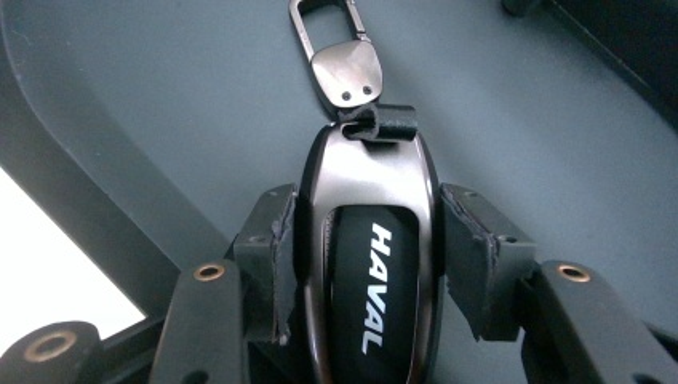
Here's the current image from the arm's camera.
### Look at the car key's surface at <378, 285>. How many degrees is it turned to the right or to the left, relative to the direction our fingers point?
7 degrees to the left

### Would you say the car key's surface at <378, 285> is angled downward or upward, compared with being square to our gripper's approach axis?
upward

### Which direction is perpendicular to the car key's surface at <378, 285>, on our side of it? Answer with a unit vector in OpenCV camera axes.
[-0.11, 0.02, -0.99]

